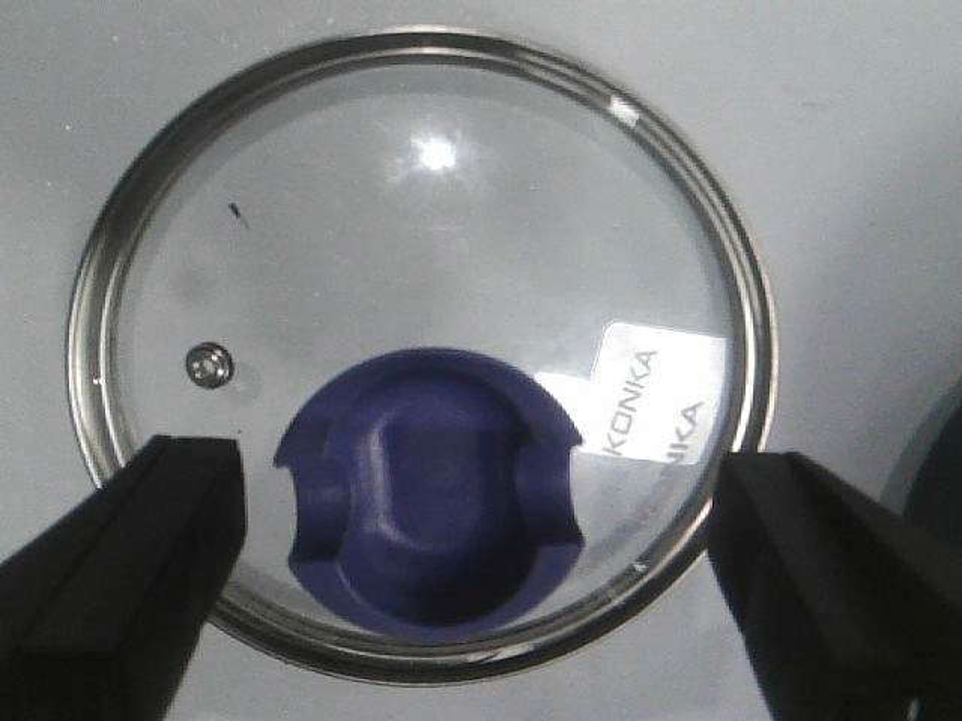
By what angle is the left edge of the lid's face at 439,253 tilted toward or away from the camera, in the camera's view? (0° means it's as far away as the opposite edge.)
Toward by 2 degrees
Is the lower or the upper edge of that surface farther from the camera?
Lower
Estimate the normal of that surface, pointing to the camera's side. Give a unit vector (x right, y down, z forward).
x=0.08, y=0.33, z=-0.94
